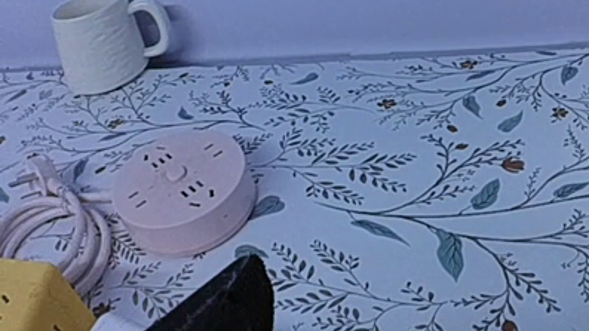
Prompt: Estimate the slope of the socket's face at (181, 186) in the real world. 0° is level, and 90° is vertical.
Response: 0°

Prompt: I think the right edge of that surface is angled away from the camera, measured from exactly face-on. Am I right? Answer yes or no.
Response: no

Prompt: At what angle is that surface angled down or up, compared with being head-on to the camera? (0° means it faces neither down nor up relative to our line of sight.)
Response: up by 51°

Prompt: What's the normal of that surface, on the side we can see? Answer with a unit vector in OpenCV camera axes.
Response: [-0.21, -0.75, -0.63]

